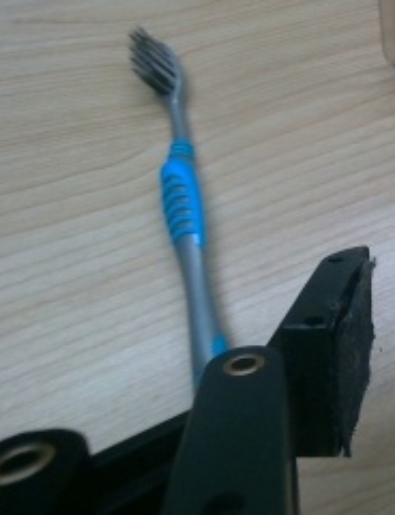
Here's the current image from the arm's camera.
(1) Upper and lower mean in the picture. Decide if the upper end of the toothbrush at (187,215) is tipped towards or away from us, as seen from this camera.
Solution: Away from us
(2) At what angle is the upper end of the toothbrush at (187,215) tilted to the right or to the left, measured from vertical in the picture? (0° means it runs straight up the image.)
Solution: To the left by 7 degrees
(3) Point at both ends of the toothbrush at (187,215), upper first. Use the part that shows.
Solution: (164,30) and (208,384)
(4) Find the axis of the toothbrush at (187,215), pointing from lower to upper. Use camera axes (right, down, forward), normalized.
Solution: [-0.10, -0.81, 0.58]
